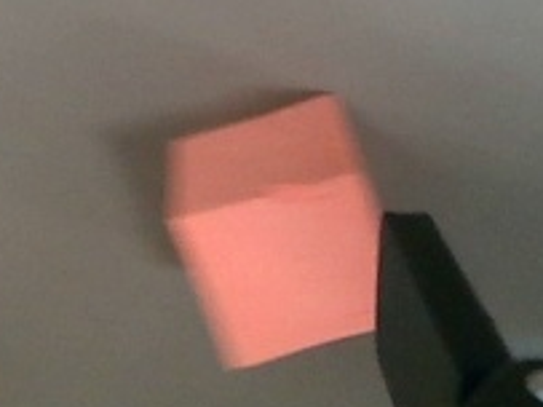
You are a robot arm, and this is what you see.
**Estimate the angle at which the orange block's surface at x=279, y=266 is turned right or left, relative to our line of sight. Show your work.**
Normal (right, down, forward): [0.02, 0.47, -0.88]
Result: 2 deg right

